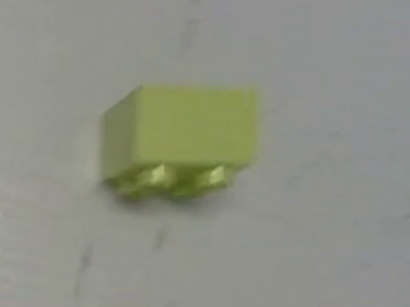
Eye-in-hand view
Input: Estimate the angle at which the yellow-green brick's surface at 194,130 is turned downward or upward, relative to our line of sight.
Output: up by 17°
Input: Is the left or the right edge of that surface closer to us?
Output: left
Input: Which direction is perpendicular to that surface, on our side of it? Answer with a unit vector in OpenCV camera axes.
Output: (0.33, -0.25, -0.91)
